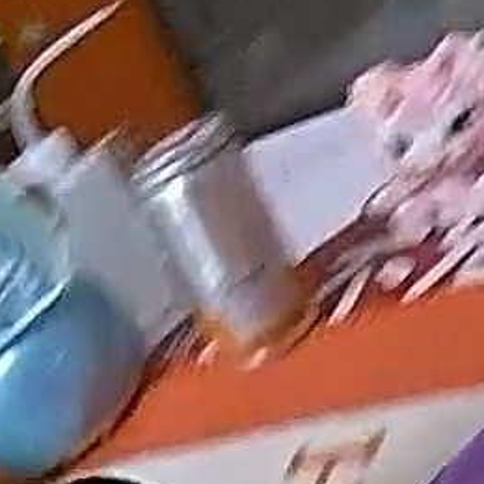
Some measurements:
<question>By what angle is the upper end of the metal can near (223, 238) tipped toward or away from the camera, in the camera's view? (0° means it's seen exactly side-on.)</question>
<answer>11 degrees toward</answer>
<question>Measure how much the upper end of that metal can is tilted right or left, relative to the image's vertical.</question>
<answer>24 degrees left</answer>
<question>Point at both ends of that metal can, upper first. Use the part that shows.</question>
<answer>(177, 130) and (274, 346)</answer>
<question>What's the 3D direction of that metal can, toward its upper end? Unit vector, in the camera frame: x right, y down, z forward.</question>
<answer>[-0.45, -0.87, -0.19]</answer>
